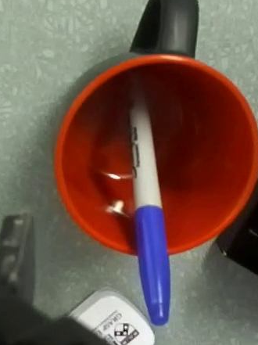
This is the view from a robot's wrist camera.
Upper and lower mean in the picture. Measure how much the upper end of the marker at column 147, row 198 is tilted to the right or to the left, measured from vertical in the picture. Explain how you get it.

Ends: upper column 136, row 76; lower column 158, row 325
Result: 5 degrees to the left

